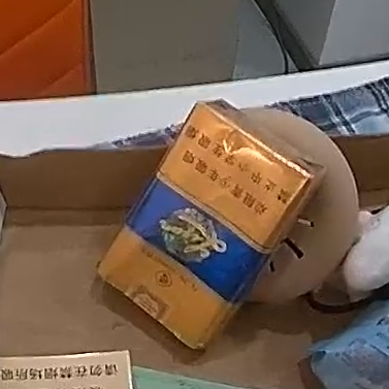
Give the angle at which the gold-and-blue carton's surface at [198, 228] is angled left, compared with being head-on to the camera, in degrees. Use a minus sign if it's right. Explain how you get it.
Normal (right, down, forward): (-0.38, 0.20, -0.90)
Result: 23
